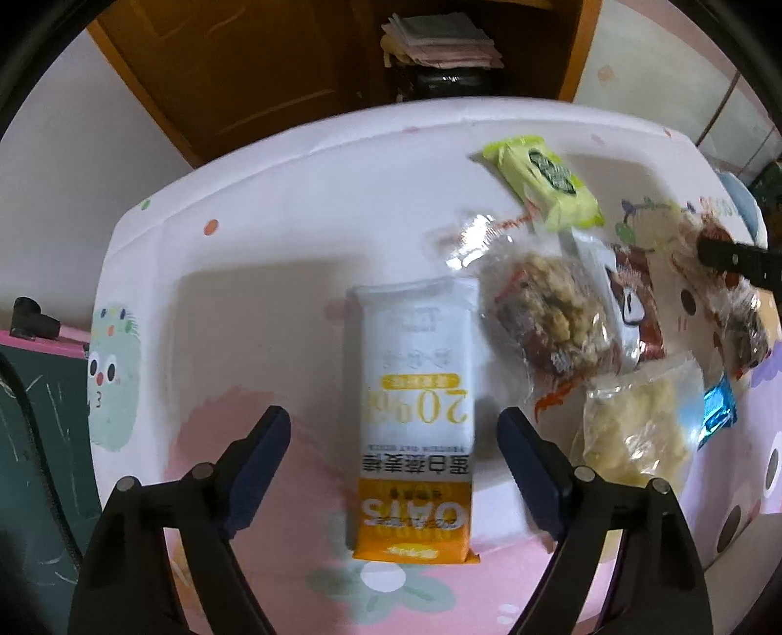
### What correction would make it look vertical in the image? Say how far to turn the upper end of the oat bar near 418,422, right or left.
turn it 1° left

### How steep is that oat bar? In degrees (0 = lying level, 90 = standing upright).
6°

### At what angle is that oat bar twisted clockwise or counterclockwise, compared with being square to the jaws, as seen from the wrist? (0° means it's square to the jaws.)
3° clockwise

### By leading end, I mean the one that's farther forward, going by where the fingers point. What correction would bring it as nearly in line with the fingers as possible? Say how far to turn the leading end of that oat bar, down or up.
turn it 54° down

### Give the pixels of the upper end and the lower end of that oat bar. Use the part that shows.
420,277 and 412,565

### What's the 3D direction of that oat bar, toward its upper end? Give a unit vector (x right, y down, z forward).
(0.04, -0.92, 0.39)

